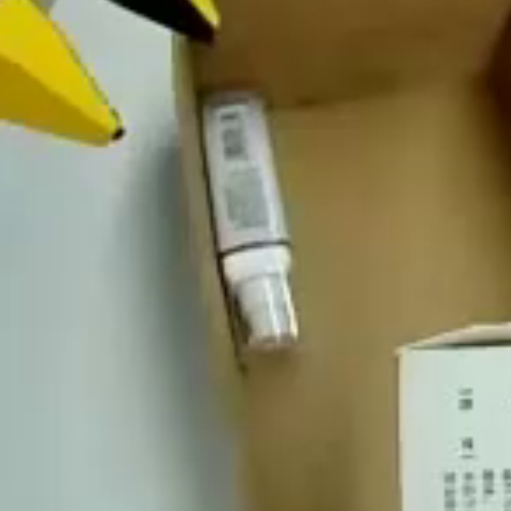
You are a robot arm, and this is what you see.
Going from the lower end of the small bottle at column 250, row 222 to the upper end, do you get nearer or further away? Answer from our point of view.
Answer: further away
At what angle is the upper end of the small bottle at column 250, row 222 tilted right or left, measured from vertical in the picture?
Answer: 9° left
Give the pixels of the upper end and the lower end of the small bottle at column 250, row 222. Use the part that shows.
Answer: column 232, row 93 and column 272, row 350
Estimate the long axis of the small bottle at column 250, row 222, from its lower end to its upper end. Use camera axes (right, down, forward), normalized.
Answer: (-0.15, -0.90, 0.41)
